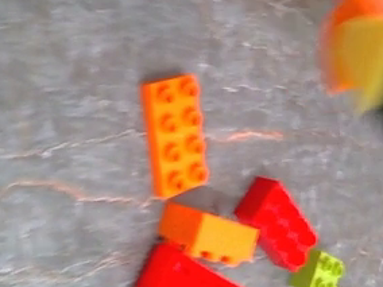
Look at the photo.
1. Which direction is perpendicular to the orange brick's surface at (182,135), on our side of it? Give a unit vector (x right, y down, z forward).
[0.63, 0.12, -0.77]
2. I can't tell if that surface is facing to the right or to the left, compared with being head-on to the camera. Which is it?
Right
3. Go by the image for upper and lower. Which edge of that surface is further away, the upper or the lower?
The lower edge
